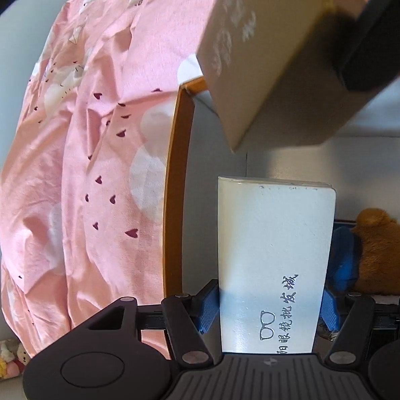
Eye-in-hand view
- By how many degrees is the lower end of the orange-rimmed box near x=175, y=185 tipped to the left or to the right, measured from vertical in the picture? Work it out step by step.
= Ends: lower x=173, y=297; upper x=189, y=75
Result: Left by 4°
